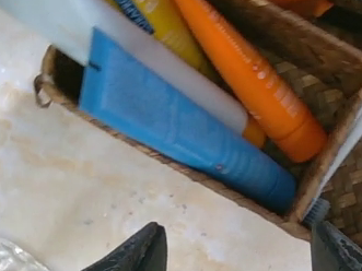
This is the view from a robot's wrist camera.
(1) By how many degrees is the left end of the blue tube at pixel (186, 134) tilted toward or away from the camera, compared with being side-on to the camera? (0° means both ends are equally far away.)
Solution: toward by 35°
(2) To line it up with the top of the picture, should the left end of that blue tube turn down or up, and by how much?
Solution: turn it down by 32°
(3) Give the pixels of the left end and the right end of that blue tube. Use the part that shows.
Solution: (71, 63) and (293, 200)
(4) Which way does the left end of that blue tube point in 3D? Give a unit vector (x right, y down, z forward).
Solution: x=-0.72, y=-0.44, z=-0.53
